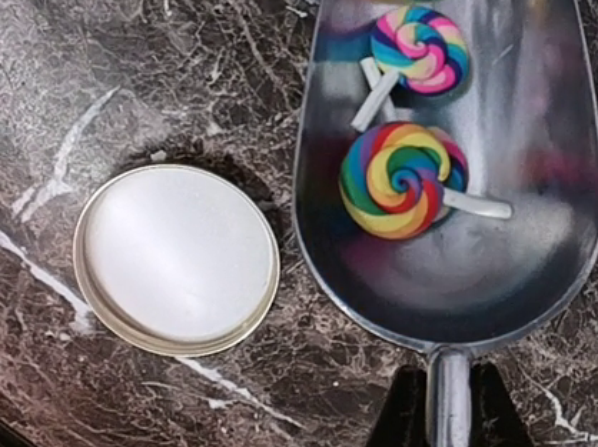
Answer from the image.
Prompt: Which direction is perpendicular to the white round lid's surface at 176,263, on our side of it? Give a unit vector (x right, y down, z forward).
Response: [0.12, 0.37, -0.92]

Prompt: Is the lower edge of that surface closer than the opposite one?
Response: Nope

